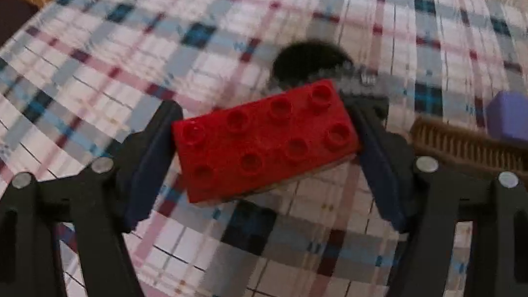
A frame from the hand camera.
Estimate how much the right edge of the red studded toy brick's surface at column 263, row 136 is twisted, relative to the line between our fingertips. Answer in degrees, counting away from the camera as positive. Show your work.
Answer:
Normal (right, down, forward): (0.01, -0.29, -0.96)
Line between the fingertips: (1.00, 0.00, 0.01)
Result: 0
